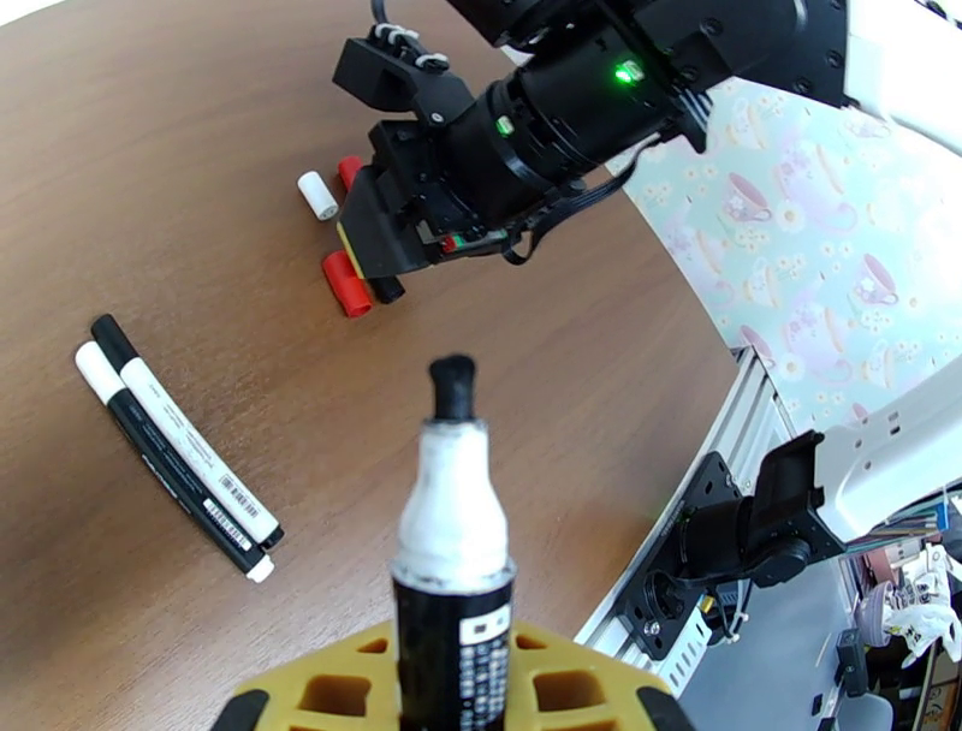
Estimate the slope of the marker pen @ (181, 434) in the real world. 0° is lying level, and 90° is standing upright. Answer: 0 degrees
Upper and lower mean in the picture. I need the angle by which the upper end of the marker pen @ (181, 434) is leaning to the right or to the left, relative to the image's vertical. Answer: 39 degrees left
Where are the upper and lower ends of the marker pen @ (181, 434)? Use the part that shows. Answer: (98, 318) and (277, 542)
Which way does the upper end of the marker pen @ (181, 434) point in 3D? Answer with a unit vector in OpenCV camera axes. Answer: x=-0.67, y=-0.74, z=-0.09
